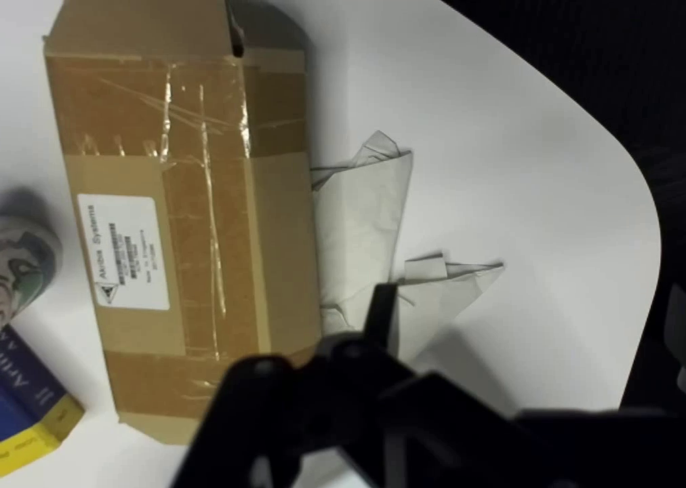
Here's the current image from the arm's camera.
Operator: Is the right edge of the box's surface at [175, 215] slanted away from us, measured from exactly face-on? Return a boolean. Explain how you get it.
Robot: Normal (right, down, forward): x=-0.25, y=0.31, z=-0.91
Result: False
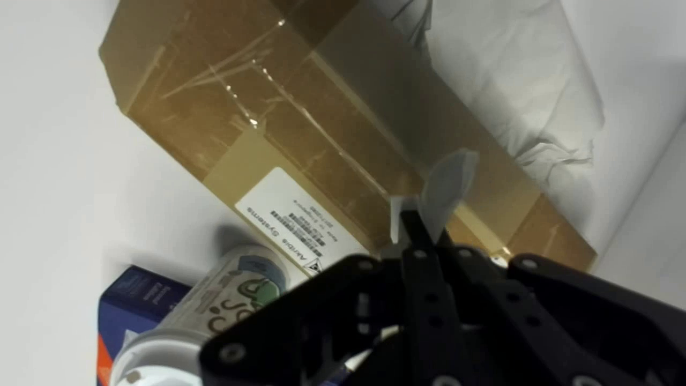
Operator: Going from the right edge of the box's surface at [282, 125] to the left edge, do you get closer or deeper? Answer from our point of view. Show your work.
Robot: Normal (right, down, forward): x=-0.26, y=0.55, z=-0.79
Result: Deeper.
